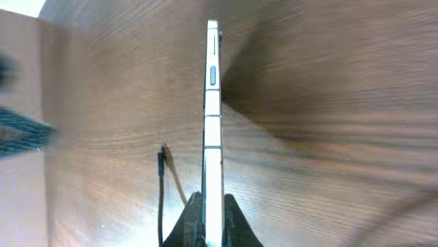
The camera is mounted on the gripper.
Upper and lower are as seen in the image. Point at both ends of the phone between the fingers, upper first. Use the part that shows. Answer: (213, 20) and (213, 246)
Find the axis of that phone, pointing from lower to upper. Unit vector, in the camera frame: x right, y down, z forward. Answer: x=-0.01, y=-0.83, z=0.55
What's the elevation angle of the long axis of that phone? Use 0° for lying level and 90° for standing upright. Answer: 24 deg
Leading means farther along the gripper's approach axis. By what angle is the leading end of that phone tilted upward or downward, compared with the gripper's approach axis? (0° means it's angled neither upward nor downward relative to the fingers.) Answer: 32 deg up
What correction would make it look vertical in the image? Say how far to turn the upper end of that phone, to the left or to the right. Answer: 0 deg
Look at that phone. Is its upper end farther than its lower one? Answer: yes
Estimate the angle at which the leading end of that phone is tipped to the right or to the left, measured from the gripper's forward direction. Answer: 1 deg left
